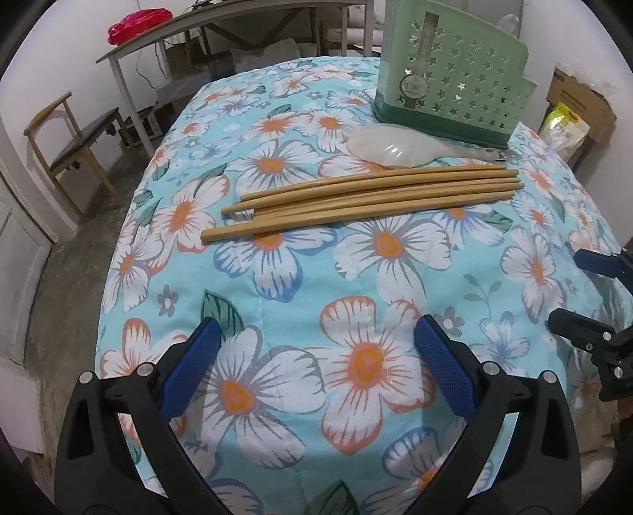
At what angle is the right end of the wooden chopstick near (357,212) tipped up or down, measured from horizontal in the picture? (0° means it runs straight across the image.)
up by 8 degrees
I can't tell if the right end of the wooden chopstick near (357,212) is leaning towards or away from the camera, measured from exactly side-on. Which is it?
away
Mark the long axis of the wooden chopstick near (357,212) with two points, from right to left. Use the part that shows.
(513,197) and (200,238)
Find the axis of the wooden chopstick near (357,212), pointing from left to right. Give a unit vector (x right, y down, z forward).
(0.98, -0.17, 0.10)
